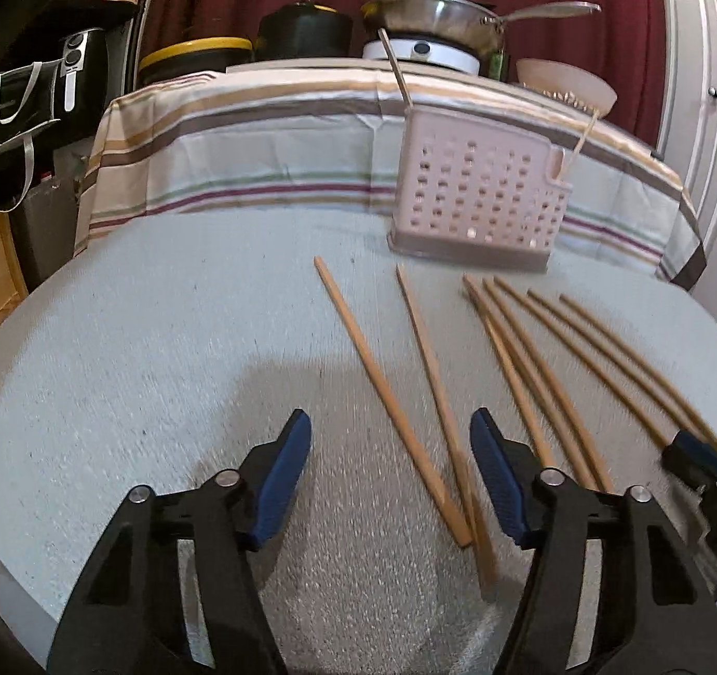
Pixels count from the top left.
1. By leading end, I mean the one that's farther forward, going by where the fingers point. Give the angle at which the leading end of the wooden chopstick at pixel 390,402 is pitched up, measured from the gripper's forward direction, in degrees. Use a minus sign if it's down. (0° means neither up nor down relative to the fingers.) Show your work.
Ends: upper 317,256; lower 469,544
Axis, lower to upper (right, down, forward): (-0.32, -0.62, 0.72)
Fingers: (0.09, -0.27, 0.96)
Result: 26
